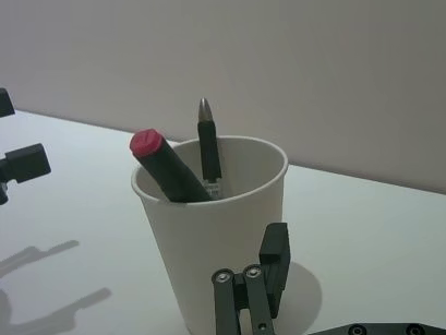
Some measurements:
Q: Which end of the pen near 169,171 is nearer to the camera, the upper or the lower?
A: The upper end.
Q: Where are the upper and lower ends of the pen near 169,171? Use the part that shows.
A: 136,133 and 201,207
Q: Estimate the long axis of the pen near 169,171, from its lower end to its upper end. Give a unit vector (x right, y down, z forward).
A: [-0.44, -0.63, -0.64]
